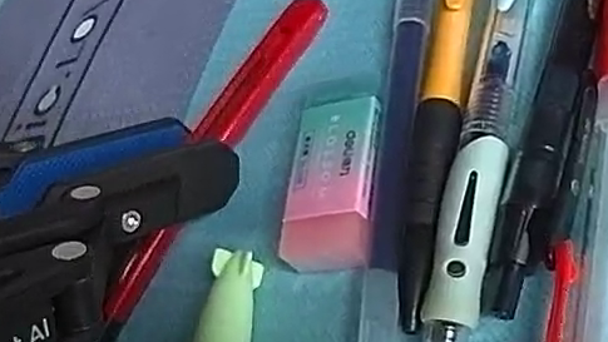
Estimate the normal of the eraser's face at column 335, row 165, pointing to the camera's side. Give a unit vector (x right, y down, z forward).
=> [-0.49, -0.50, -0.71]
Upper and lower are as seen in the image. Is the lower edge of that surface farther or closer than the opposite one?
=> closer
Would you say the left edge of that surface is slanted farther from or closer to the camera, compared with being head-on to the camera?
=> farther
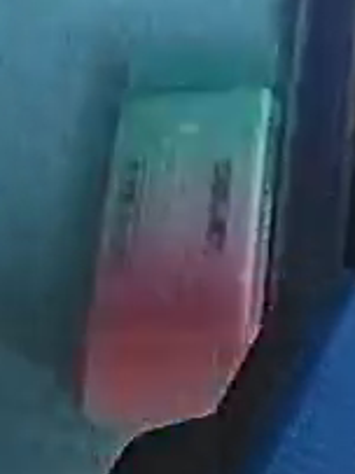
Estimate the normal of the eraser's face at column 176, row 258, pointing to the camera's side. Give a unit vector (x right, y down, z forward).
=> [-0.40, -0.41, -0.82]
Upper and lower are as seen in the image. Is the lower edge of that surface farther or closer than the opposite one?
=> closer
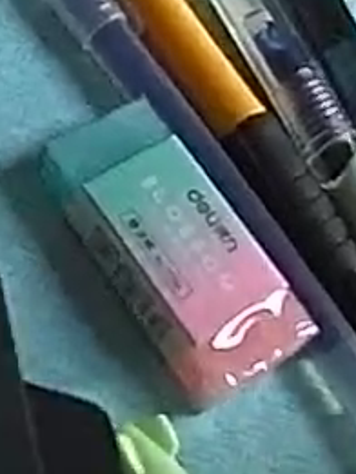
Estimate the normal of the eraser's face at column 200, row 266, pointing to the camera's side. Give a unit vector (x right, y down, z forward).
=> [0.32, -0.41, -0.85]
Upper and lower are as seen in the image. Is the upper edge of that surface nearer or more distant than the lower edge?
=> more distant
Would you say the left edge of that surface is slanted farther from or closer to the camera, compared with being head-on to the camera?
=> closer
